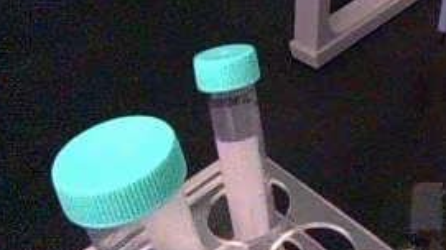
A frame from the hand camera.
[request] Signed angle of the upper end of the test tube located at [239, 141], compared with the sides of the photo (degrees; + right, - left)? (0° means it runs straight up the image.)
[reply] -9
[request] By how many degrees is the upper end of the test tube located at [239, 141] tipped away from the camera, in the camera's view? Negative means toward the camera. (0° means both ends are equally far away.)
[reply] -23
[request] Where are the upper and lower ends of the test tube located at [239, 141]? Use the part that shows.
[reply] [223, 45] and [255, 240]
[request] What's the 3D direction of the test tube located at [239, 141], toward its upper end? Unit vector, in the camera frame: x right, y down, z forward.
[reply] (-0.18, -0.92, -0.36)
